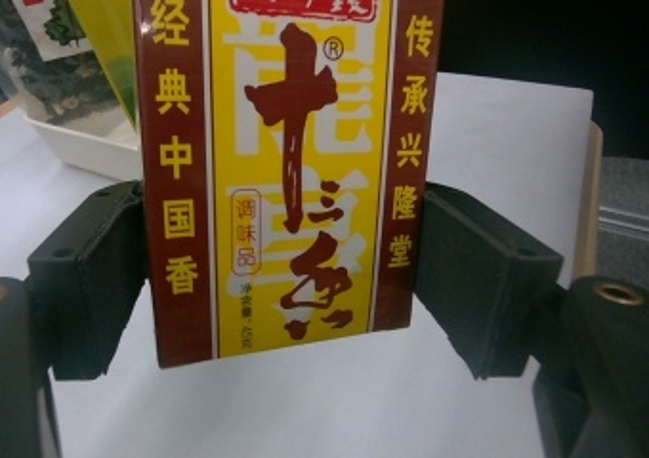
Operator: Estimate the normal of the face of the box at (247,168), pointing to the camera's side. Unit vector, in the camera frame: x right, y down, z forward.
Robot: [0.40, 0.23, -0.89]
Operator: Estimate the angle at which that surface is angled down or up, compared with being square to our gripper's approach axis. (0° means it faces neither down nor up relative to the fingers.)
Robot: 4 degrees up
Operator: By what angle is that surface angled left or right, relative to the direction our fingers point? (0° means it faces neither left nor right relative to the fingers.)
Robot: 14 degrees right
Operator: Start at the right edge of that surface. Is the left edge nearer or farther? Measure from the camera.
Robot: nearer
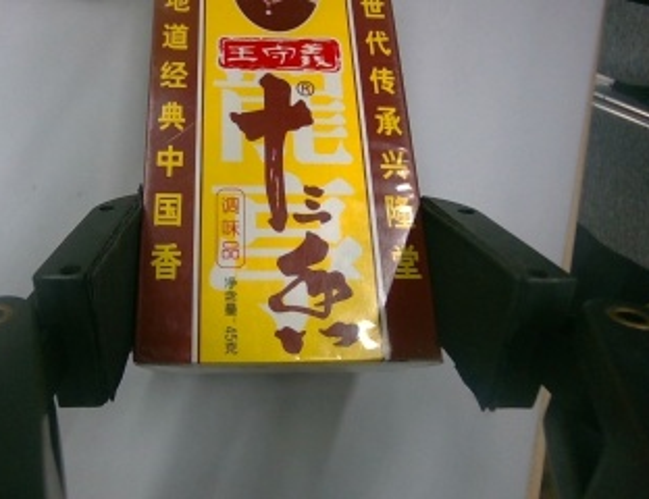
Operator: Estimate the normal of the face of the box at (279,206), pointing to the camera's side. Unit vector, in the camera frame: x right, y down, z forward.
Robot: [0.19, -0.32, -0.93]
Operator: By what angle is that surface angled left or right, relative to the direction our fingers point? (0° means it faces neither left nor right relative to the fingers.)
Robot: 3 degrees right
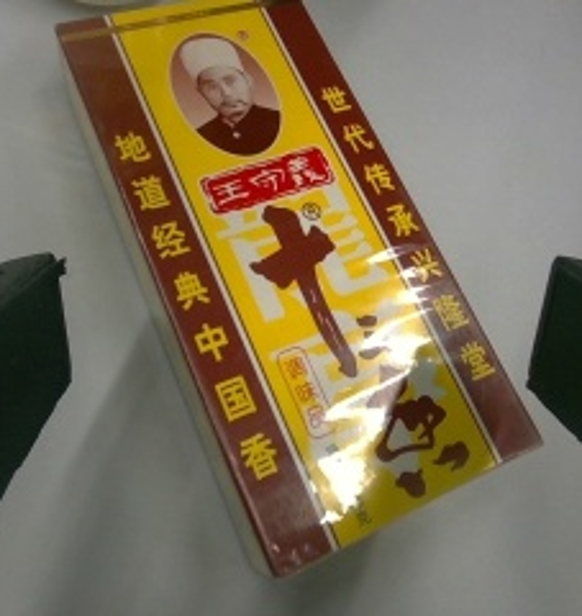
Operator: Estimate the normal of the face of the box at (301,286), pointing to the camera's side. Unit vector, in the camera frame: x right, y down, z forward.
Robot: [0.23, -0.34, -0.91]
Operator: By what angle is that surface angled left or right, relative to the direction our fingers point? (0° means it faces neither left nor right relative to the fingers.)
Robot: 14 degrees right
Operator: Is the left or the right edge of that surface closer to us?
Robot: left
